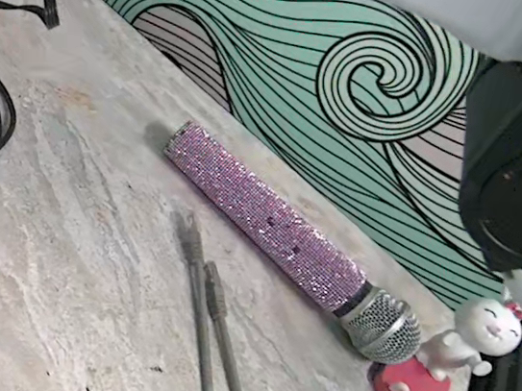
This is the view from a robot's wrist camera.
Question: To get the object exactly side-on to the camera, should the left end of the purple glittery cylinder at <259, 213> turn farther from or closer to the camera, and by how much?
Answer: Turn it farther from the camera by 2 deg

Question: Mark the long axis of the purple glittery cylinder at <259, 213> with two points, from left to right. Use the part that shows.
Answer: <175, 134> and <352, 300>

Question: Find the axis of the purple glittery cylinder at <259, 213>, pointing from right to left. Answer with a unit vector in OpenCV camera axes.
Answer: (-0.73, -0.69, -0.01)

